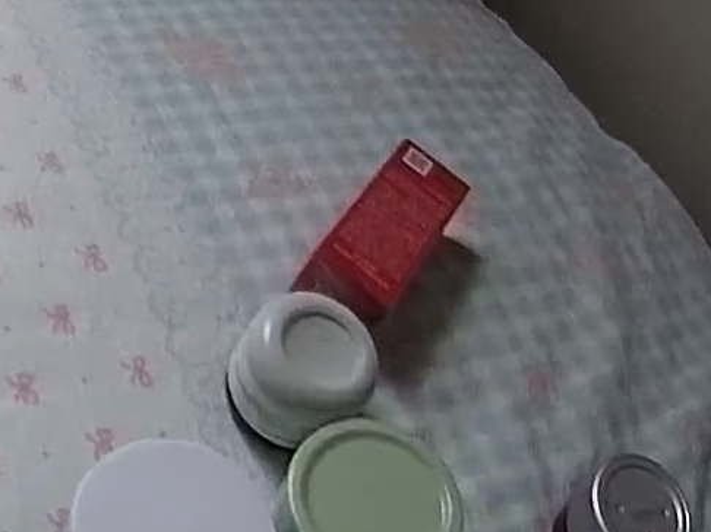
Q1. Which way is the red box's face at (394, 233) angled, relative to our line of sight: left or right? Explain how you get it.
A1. Normal (right, down, forward): x=0.41, y=-0.56, z=-0.72
Result: Right

